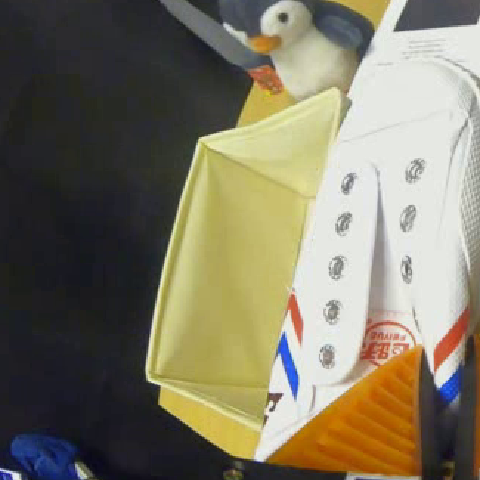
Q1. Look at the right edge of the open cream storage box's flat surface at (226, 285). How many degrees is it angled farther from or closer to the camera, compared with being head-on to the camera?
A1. 34° farther

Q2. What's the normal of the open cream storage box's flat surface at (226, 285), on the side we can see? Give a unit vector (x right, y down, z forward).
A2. x=0.58, y=-0.09, z=-0.81

